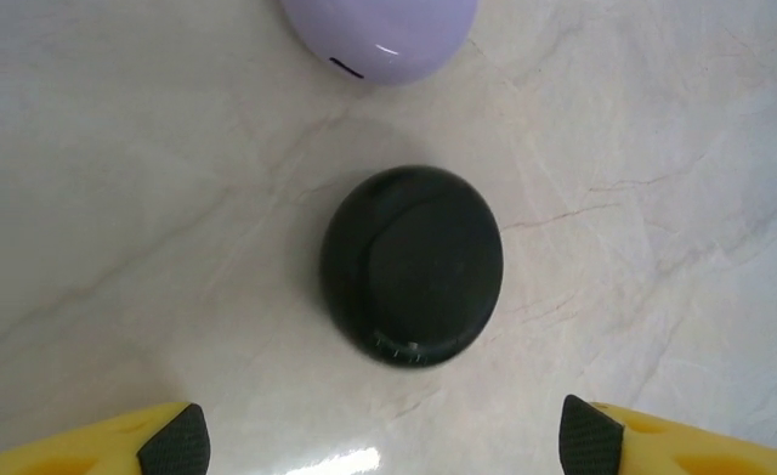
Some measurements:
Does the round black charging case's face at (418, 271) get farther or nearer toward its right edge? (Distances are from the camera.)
farther
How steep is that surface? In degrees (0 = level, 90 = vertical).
6 degrees
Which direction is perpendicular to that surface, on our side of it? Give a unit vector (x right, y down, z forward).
x=0.48, y=0.02, z=-0.88
